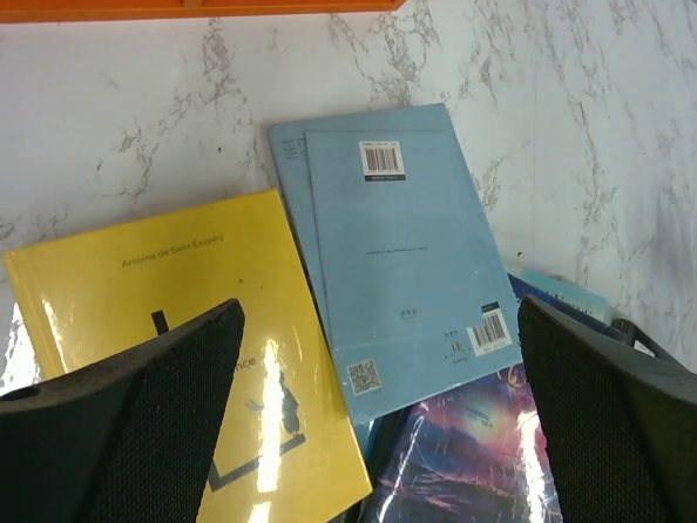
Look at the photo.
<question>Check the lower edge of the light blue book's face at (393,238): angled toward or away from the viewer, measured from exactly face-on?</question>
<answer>Toward.</answer>
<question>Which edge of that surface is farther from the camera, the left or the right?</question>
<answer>Right.</answer>
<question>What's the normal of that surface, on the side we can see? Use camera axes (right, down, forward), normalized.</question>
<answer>x=0.24, y=-0.23, z=-0.94</answer>
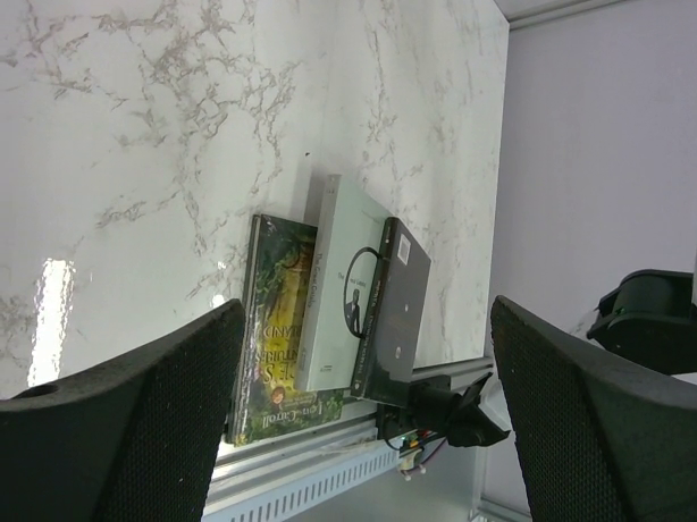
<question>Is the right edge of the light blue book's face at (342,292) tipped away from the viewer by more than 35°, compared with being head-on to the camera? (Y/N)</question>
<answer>Y</answer>
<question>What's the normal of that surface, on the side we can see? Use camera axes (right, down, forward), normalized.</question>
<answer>x=0.86, y=0.06, z=-0.50</answer>
